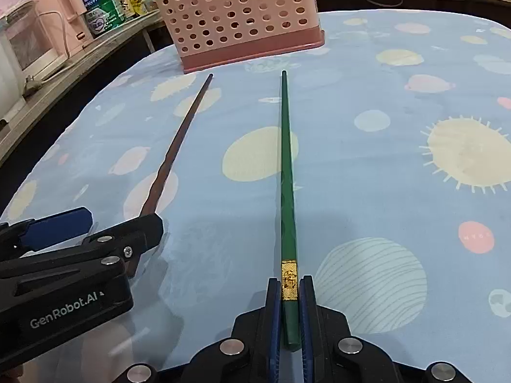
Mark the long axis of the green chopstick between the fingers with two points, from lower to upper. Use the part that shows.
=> (292, 351) and (283, 70)
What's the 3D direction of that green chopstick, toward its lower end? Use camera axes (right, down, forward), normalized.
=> x=-0.05, y=0.71, z=-0.70
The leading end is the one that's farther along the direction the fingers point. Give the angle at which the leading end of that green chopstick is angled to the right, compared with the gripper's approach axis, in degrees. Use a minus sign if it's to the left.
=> -2
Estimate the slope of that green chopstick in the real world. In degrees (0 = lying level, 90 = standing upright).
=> 1°
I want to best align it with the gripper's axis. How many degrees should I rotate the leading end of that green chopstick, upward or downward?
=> turn it downward by 35°
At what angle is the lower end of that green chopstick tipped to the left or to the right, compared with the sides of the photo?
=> to the right by 2°
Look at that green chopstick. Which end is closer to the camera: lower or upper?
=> the lower end
